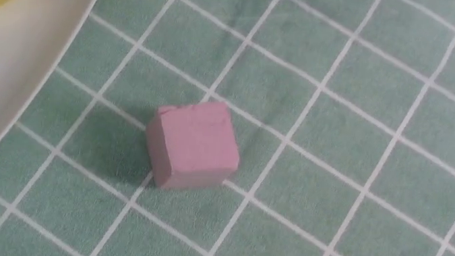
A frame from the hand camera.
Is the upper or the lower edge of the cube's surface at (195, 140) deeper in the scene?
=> upper
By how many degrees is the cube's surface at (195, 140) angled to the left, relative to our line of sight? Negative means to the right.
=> -16
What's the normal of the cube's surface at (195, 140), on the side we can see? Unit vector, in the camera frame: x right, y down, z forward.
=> (0.30, -0.35, -0.89)
